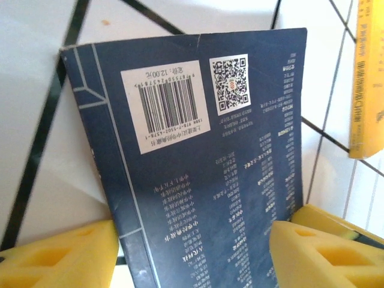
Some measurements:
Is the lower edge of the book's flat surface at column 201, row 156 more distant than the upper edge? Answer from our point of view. yes
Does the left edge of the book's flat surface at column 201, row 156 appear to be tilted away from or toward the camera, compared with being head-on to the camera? toward
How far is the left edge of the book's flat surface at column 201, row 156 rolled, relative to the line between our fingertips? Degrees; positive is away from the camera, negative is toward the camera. -38
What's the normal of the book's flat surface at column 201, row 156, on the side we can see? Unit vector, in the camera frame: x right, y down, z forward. [0.62, 0.11, -0.78]
